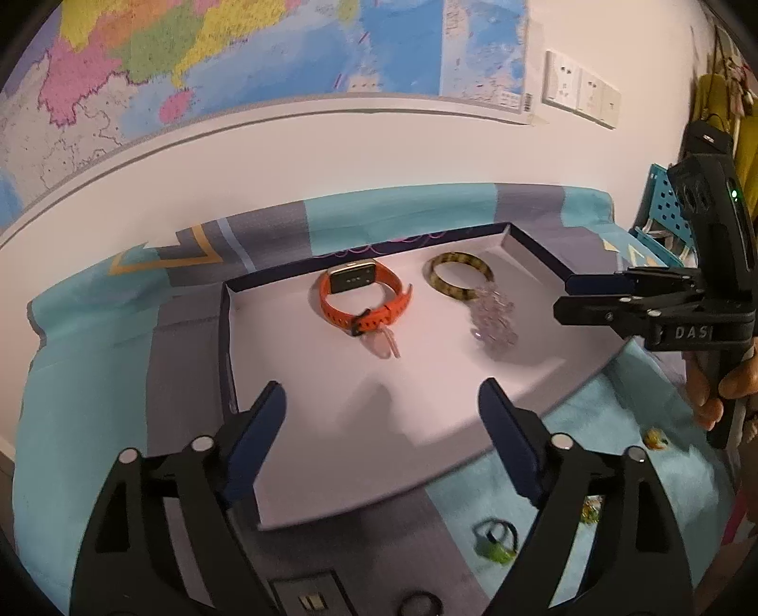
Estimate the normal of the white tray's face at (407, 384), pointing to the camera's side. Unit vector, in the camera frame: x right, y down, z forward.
[0.04, -0.71, -0.71]
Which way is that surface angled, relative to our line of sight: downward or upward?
up
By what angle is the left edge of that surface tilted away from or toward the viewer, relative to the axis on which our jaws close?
toward by 2 degrees
